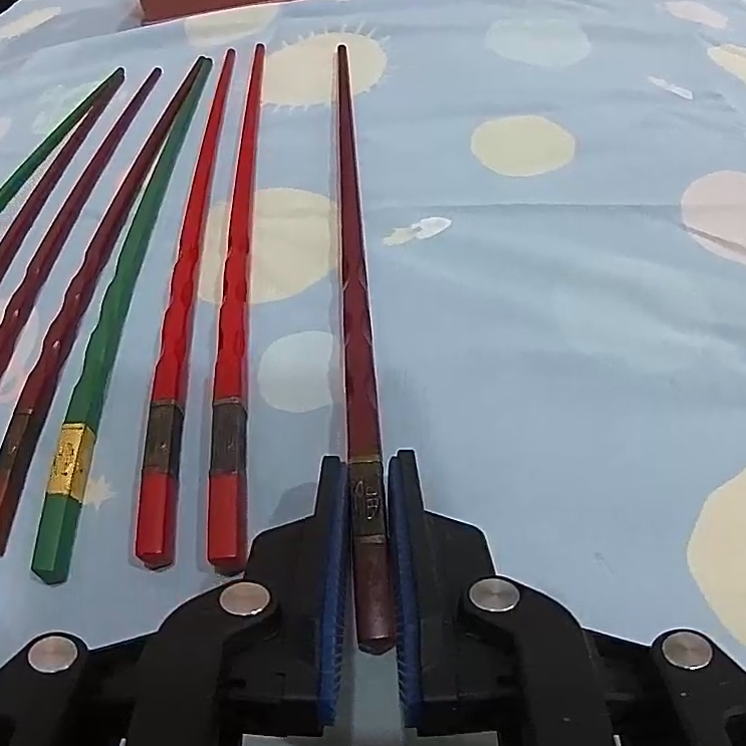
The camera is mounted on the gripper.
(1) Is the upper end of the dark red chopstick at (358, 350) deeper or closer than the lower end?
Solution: deeper
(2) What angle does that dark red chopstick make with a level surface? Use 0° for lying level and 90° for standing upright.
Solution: 1°
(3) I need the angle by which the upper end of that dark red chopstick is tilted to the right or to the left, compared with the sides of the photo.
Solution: left by 3°
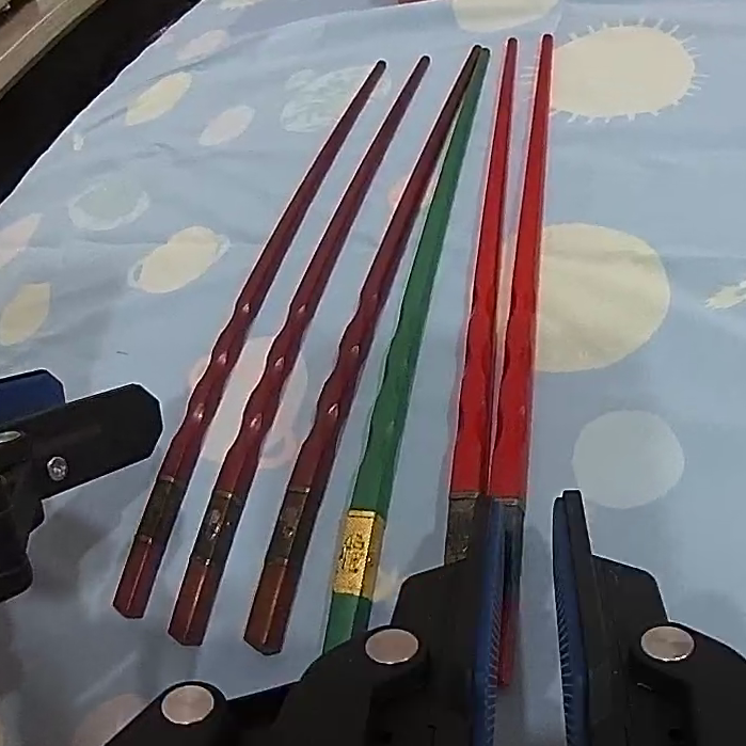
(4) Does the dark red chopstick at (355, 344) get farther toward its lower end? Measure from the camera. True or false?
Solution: false
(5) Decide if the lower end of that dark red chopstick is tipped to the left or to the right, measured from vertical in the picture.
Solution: left
